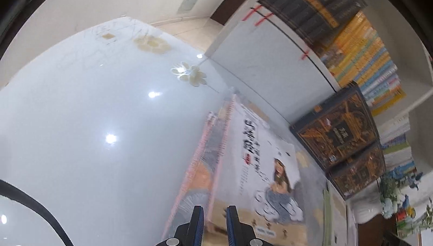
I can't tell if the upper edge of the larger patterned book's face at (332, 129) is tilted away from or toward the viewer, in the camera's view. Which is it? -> Toward the viewer
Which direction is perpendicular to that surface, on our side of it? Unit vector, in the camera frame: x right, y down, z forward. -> x=-0.26, y=0.51, z=-0.82
